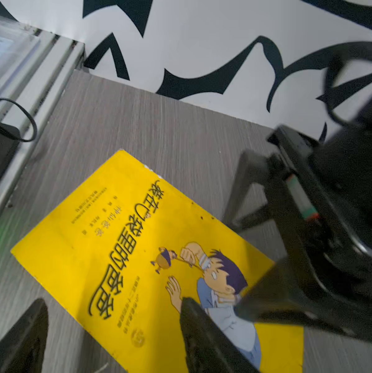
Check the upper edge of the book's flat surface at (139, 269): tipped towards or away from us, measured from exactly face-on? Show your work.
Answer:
Normal (right, down, forward): [0.44, -0.55, -0.71]
Result: away
